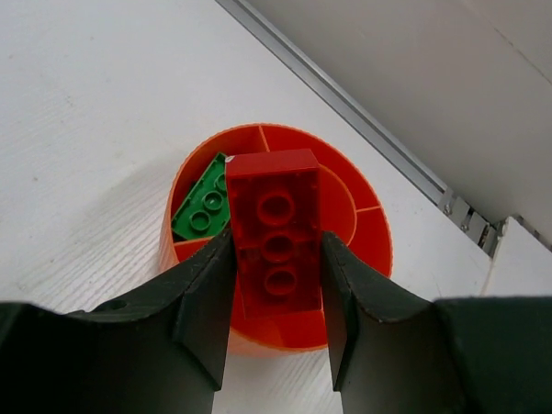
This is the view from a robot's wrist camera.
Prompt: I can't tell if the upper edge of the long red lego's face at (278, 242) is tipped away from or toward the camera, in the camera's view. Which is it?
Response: Toward the camera.

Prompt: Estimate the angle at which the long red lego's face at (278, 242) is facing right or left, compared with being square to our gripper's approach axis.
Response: 8° right.

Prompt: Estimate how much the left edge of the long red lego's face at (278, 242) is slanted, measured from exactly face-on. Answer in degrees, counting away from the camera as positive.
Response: -7

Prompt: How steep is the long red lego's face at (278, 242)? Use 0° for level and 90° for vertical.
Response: 53°.

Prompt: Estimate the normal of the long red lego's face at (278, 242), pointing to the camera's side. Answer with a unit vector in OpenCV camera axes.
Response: [0.10, 0.43, -0.90]

